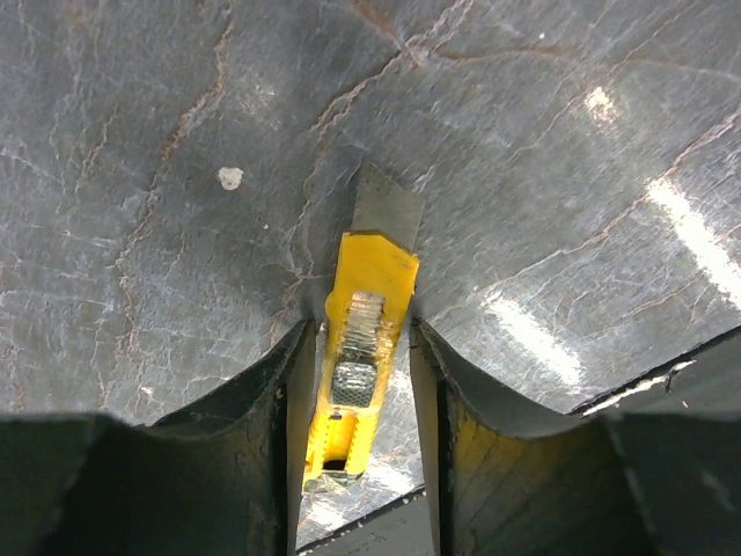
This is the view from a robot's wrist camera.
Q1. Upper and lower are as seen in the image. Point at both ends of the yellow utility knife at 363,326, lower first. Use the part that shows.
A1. 327,492 and 397,170

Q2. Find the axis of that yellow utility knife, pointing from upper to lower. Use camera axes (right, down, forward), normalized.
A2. [-0.17, 0.82, 0.54]

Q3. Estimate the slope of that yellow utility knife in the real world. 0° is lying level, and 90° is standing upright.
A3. 2°.

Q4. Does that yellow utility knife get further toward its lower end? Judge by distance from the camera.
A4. Yes.

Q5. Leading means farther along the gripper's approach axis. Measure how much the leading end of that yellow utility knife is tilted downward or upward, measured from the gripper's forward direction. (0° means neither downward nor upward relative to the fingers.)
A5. 73° upward.

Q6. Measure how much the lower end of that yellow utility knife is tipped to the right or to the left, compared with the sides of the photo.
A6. 12° to the left.

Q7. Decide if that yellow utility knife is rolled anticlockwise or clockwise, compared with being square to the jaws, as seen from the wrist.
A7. Clockwise.

